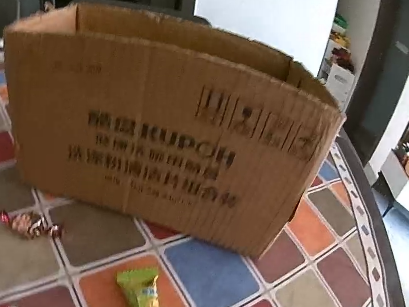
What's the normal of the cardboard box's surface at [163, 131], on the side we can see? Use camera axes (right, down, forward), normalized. x=-0.09, y=0.52, z=-0.85
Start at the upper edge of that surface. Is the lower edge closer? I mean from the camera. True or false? False
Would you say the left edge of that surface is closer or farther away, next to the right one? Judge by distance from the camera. Farther away
